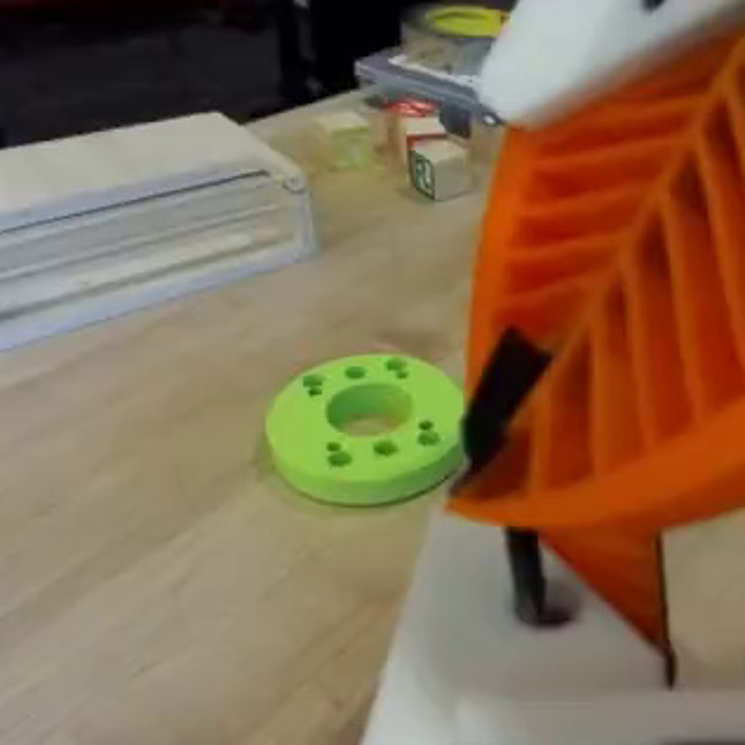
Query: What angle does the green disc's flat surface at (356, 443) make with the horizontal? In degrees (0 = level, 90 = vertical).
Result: 1 deg.
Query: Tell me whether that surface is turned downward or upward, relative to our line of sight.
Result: Up.
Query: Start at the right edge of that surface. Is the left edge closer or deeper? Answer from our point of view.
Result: Deeper.
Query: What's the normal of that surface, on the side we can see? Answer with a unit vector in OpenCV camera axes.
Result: (-0.09, -0.78, -0.62)
